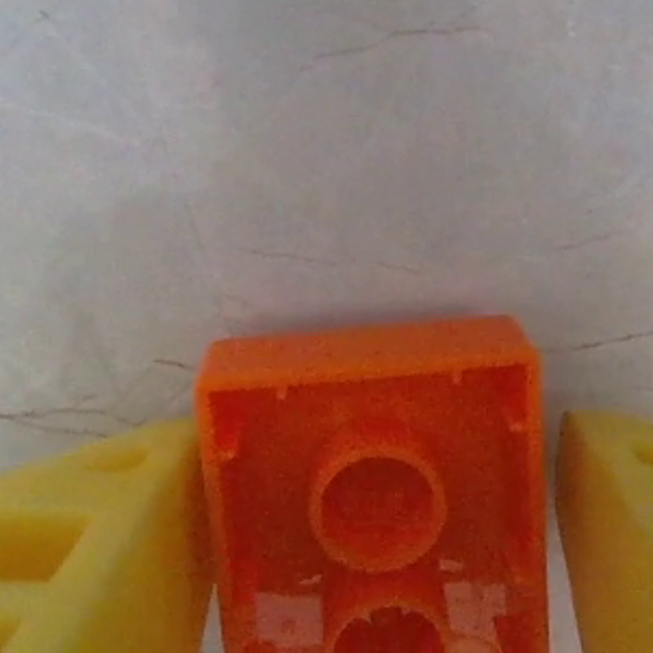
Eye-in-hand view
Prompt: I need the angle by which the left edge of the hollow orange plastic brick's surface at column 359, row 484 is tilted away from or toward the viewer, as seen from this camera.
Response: 2 deg toward

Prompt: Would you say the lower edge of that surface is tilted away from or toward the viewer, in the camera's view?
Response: away

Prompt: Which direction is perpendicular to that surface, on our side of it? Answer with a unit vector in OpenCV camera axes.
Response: (-0.01, 0.31, -0.95)

